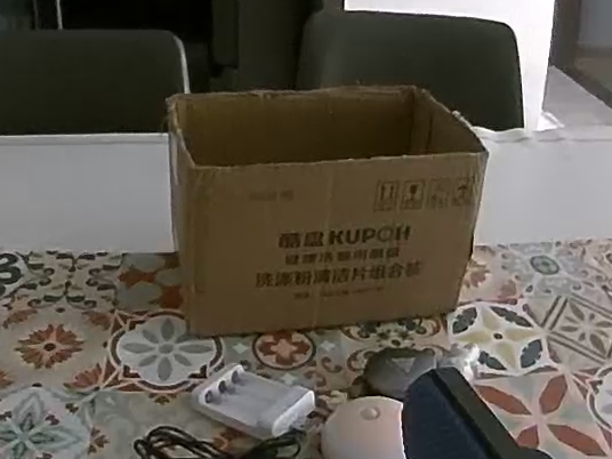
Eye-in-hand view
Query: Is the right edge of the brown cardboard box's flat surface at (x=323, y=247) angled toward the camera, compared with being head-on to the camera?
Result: no
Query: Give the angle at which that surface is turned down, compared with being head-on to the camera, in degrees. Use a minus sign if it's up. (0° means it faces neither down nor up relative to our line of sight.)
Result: 36
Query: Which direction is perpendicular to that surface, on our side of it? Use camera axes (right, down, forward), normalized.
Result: (0.28, 0.54, -0.79)
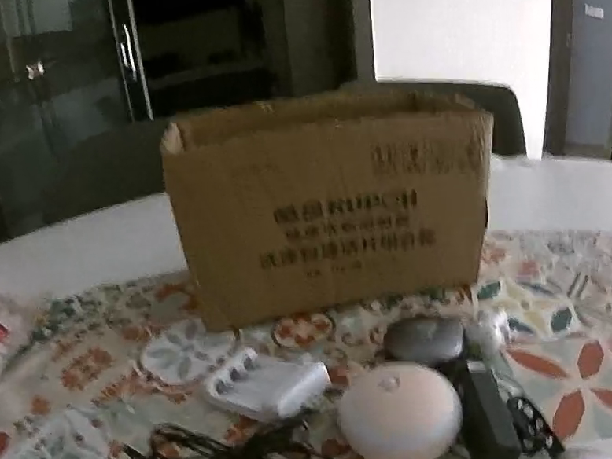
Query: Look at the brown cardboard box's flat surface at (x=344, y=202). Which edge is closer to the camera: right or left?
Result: left
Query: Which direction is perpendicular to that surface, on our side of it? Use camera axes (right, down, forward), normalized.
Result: (0.24, 0.40, -0.88)
